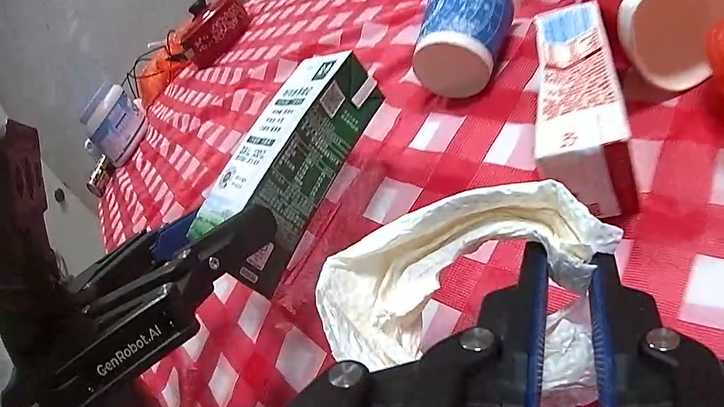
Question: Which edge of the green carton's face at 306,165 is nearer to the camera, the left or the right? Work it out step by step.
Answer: Normal (right, down, forward): x=0.61, y=0.12, z=-0.78
Result: Left.

